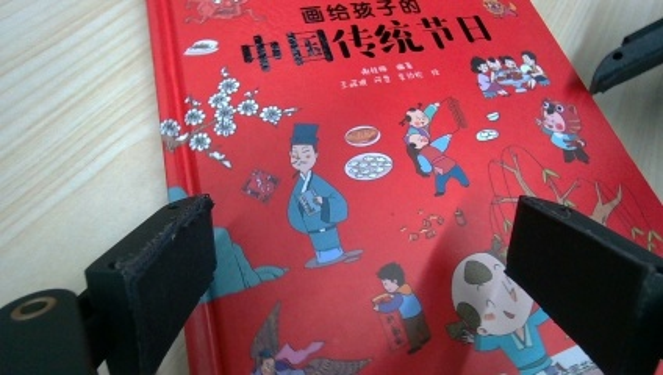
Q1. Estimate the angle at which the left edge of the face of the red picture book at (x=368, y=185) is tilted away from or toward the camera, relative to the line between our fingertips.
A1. 6 deg toward the camera

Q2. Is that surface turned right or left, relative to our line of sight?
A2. right

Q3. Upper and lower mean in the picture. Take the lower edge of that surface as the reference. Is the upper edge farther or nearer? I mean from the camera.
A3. farther

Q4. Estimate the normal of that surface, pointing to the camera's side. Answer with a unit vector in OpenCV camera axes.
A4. x=0.11, y=-0.36, z=-0.92

